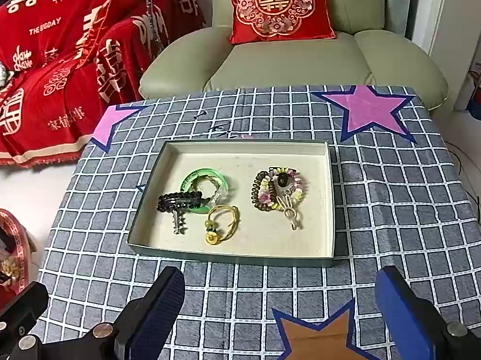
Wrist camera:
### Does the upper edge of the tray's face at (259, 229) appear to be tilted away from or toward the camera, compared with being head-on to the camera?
away

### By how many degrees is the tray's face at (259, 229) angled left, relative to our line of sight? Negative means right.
6

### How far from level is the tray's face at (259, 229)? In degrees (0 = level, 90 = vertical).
0 degrees

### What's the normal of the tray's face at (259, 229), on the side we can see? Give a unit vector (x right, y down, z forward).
(-0.13, -0.62, -0.77)

